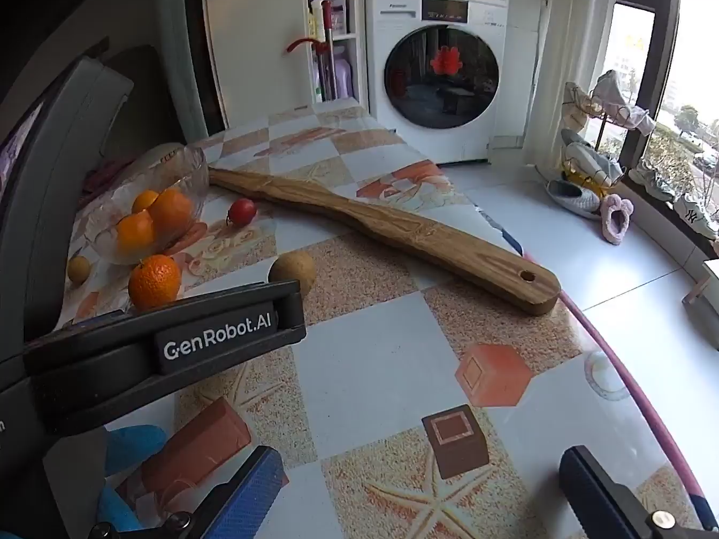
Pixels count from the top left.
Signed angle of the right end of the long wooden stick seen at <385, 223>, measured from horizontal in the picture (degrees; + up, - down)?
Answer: -20
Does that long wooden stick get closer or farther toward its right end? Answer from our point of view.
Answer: Closer
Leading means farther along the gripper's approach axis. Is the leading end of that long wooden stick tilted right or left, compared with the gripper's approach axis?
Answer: Left
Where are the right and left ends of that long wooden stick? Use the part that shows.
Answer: <556, 299> and <207, 173>
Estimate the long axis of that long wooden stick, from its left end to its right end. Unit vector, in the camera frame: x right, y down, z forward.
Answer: x=0.75, y=0.36, z=-0.56
